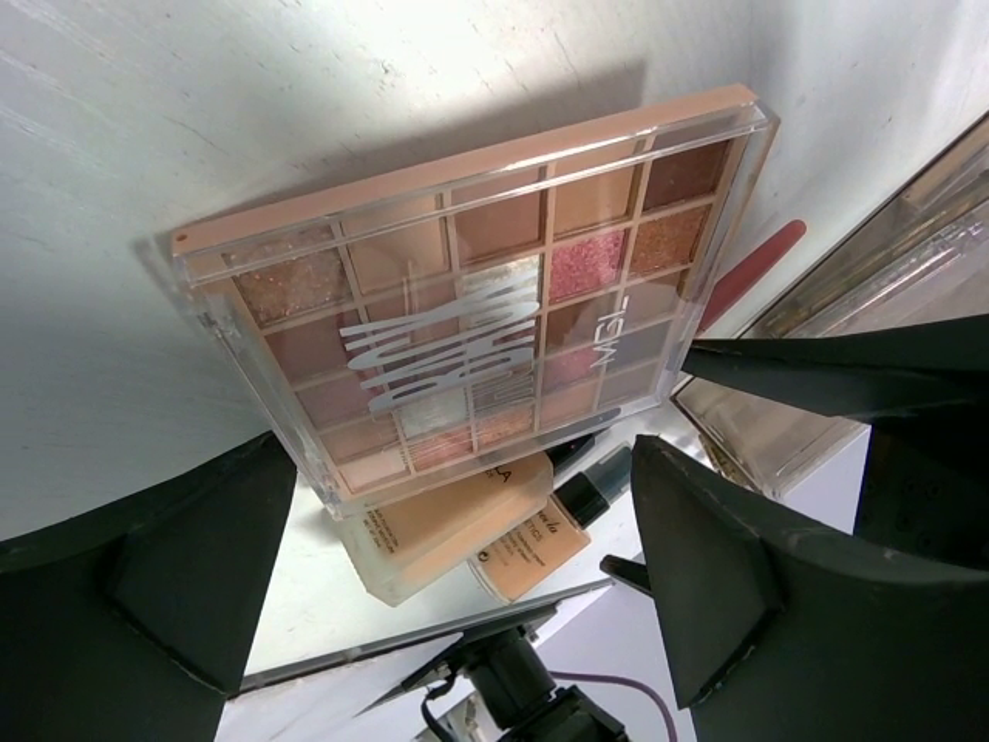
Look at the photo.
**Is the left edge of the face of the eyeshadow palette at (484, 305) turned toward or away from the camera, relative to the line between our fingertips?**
Toward the camera.

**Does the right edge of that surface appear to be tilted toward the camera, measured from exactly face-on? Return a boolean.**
False

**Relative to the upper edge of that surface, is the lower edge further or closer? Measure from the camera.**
Further.

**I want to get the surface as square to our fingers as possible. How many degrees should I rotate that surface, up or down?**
Turn it up by 2 deg.

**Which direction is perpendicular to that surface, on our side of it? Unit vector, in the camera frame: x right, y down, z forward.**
(0.40, 0.73, -0.56)

